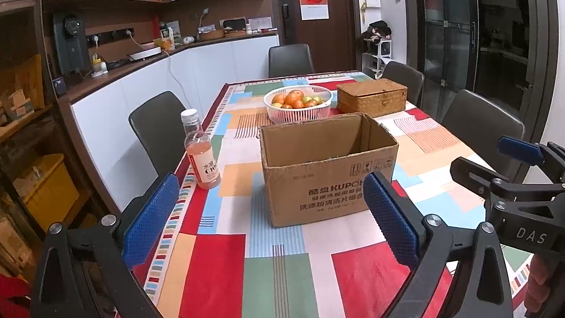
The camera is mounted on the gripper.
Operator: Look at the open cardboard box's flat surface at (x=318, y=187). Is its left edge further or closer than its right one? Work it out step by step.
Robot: Normal (right, down, forward): x=0.11, y=0.58, z=-0.81
Result: Closer
